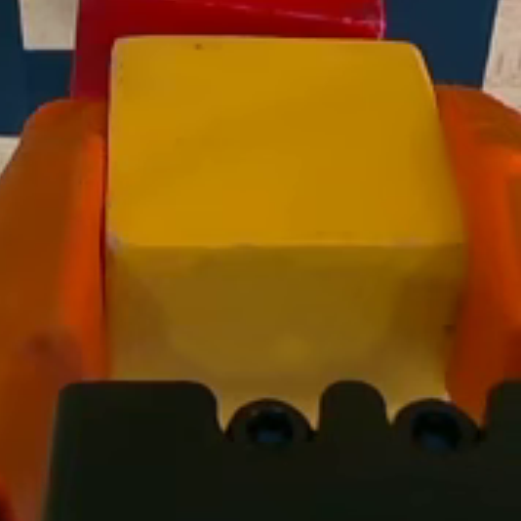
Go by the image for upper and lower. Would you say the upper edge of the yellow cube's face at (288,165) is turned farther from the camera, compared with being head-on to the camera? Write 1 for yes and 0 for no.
1
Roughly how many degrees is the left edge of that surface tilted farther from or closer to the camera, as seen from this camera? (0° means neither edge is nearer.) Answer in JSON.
{"direction": "closer", "degrees": 6}
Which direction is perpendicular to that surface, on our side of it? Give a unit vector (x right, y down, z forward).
[0.07, -0.59, -0.80]
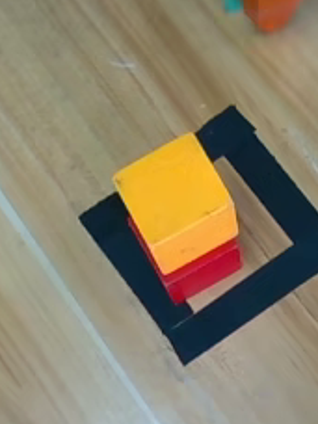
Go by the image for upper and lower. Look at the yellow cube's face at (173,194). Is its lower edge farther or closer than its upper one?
closer
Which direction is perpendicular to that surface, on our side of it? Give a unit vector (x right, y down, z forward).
[-0.17, -0.32, -0.93]
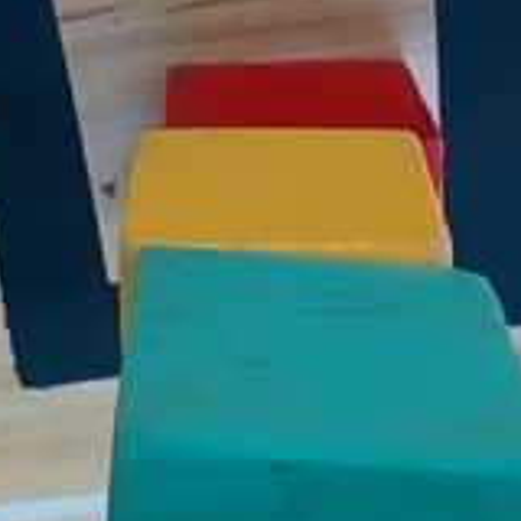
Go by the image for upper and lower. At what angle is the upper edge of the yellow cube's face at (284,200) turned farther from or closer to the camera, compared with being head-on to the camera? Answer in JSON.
{"direction": "farther", "degrees": 65}
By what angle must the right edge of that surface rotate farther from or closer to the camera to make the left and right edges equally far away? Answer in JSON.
{"turn": "farther", "degrees": 2}
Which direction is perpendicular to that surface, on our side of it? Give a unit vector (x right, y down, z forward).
[-0.03, -0.89, -0.46]
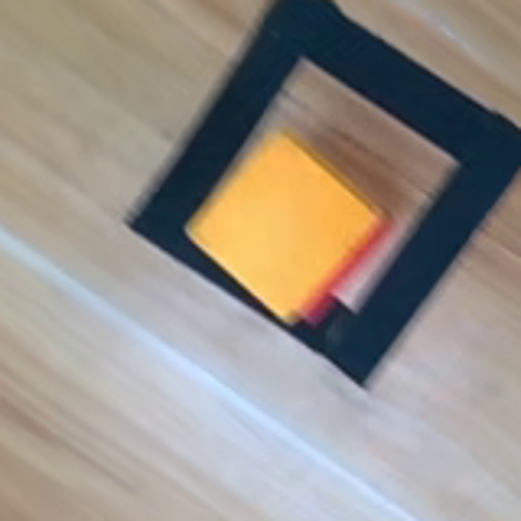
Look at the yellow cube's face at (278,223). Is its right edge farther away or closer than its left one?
closer
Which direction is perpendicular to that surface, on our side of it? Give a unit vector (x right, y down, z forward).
[-0.18, 0.09, -0.98]
